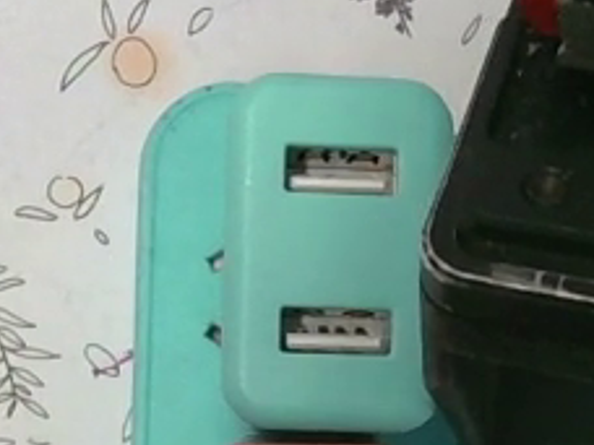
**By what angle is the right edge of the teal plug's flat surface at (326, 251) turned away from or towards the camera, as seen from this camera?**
Away by 3 degrees

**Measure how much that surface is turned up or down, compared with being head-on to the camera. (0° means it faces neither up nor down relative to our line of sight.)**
Up by 12 degrees

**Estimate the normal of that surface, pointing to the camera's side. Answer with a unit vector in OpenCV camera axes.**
(0.02, -0.23, -0.97)

